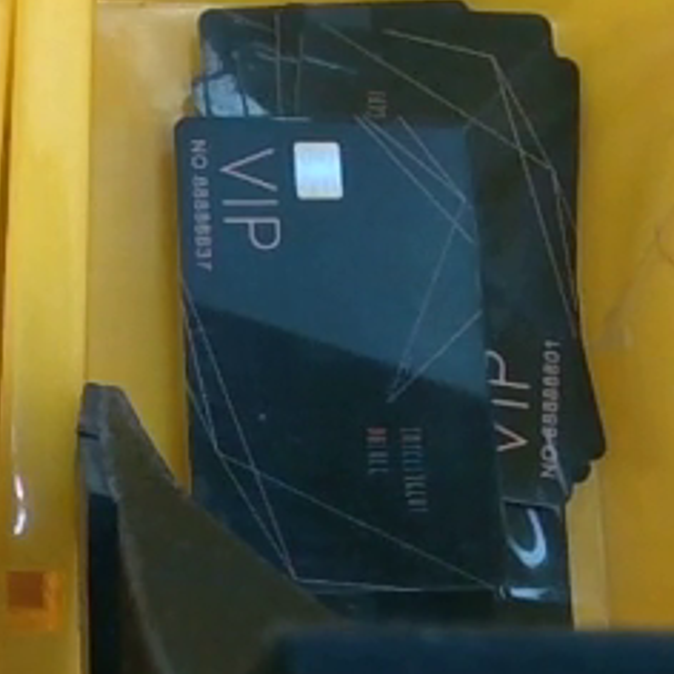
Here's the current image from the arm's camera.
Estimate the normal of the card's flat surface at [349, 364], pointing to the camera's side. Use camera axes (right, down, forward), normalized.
(0.23, -0.21, -0.95)

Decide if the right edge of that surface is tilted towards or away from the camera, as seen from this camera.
Away.

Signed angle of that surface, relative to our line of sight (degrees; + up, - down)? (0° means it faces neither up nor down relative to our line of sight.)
12

